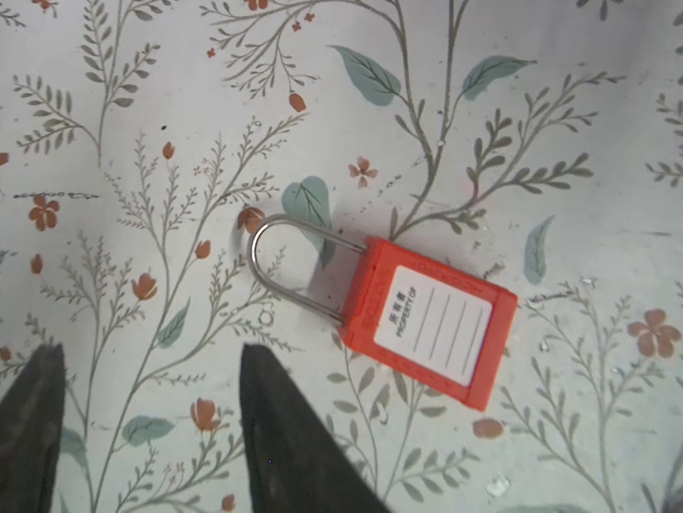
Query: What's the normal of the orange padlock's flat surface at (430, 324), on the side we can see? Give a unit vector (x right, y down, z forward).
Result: [0.13, 0.09, -0.99]
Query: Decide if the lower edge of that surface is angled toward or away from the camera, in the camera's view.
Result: away
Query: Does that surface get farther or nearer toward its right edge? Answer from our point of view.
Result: farther
